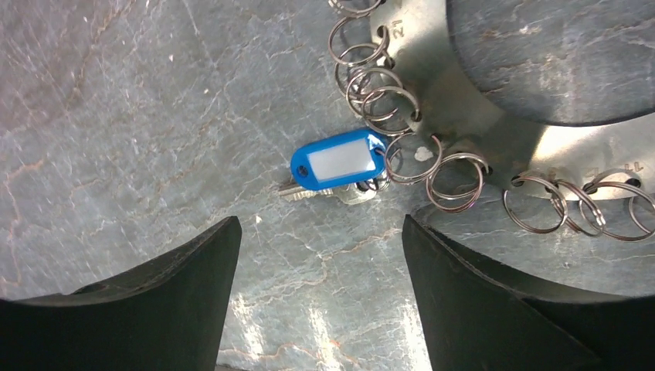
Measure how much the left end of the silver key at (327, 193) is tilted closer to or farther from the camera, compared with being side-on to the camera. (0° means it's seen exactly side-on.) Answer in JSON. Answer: {"direction": "farther", "degrees": 24}
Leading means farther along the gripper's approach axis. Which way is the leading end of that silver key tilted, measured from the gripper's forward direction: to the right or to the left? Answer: left
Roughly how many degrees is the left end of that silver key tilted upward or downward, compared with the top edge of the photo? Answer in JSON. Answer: {"direction": "up", "degrees": 2}
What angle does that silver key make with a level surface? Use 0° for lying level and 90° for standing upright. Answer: 1 degree
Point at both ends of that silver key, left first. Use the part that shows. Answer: (278, 191) and (376, 195)
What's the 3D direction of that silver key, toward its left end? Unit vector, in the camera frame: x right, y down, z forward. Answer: [-0.92, -0.02, 0.40]
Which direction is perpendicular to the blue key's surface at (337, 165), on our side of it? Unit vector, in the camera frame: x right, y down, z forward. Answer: [-0.36, 0.39, -0.85]
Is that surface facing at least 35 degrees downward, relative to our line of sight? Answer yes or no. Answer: no
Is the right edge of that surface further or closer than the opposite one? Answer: closer
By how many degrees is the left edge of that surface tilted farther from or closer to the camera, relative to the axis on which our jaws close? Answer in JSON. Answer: {"direction": "farther", "degrees": 22}
